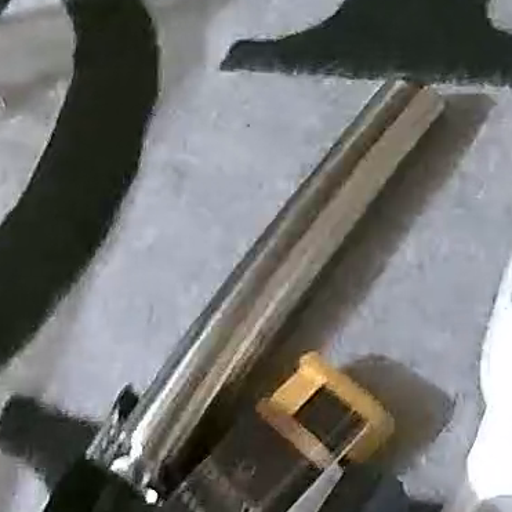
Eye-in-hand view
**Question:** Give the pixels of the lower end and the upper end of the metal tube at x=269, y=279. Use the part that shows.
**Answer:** x=124, y=482 and x=429, y=86

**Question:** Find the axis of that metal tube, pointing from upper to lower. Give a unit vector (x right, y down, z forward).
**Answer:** [-0.60, 0.73, -0.33]

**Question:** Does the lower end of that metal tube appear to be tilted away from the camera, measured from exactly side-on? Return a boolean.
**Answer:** false

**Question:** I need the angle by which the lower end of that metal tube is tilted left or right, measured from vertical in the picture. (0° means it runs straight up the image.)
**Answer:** 38 degrees left

